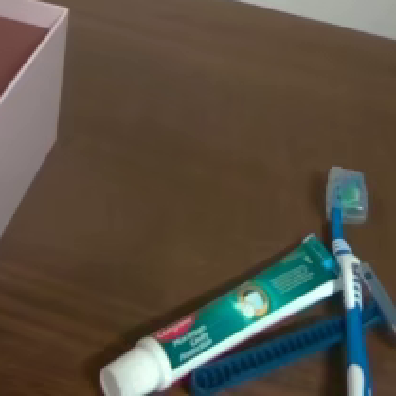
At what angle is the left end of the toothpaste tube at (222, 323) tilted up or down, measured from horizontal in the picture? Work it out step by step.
Ends: left (101, 387); right (336, 262)
Result: Down by 28°
